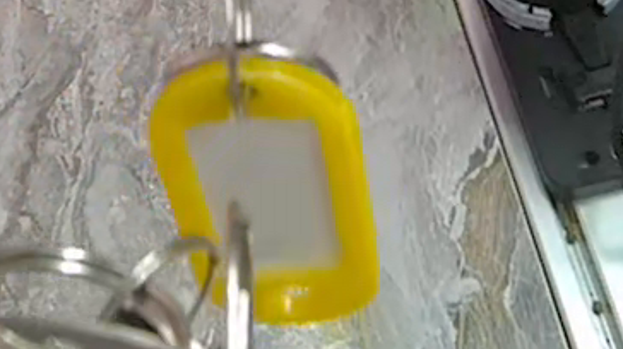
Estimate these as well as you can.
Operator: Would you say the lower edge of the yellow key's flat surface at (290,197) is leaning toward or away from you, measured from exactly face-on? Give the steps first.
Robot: Normal (right, down, forward): [0.03, 0.72, -0.69]
Result: away from me
